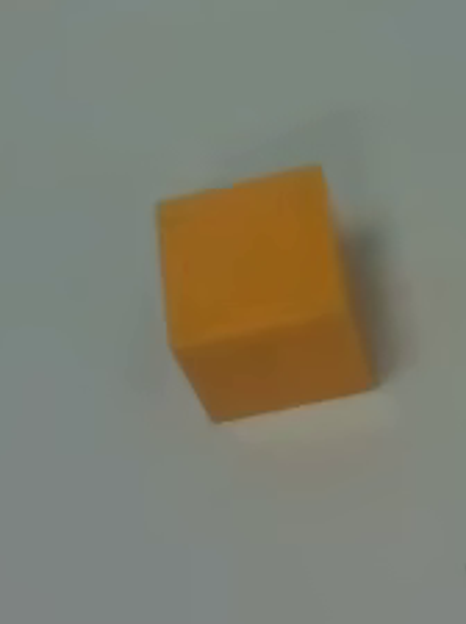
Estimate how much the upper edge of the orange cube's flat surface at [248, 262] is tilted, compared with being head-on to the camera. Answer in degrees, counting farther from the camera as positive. 31
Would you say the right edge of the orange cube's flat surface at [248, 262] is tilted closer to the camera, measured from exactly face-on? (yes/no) Yes
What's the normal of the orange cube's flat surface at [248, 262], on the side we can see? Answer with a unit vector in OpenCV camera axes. (-0.22, -0.47, -0.85)
